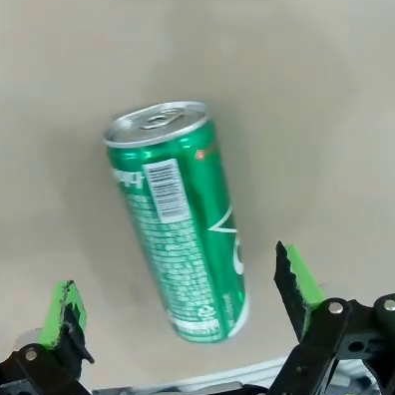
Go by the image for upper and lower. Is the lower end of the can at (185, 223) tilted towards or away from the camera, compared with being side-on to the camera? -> away
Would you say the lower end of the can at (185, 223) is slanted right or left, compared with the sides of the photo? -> right
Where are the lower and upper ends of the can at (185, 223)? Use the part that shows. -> (217, 341) and (152, 105)
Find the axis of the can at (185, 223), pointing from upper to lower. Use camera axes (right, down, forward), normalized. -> [0.21, 0.85, 0.48]
